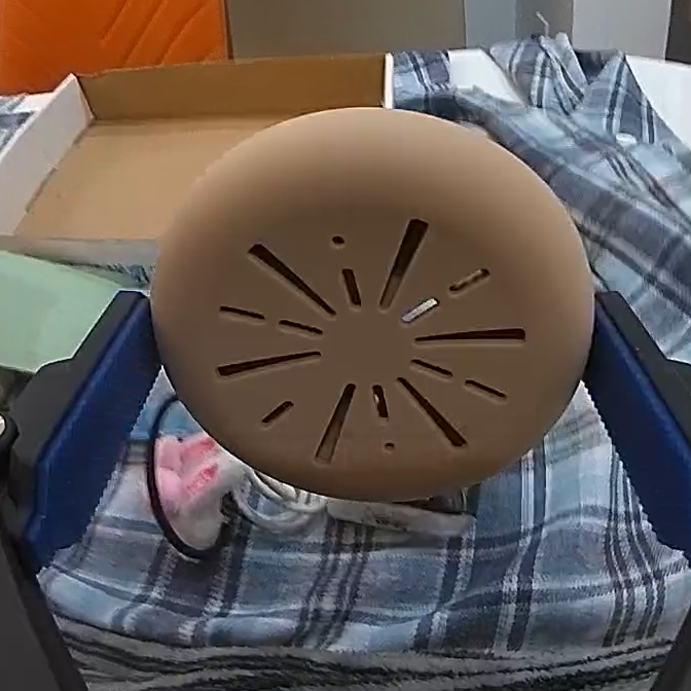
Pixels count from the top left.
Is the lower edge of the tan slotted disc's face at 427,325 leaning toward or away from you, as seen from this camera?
Away.

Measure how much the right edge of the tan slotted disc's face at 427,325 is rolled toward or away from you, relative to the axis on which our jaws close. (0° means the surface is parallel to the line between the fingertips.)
Toward by 5 deg.

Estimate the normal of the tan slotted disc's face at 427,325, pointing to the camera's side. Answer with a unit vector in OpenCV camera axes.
(-0.11, 0.51, -0.85)

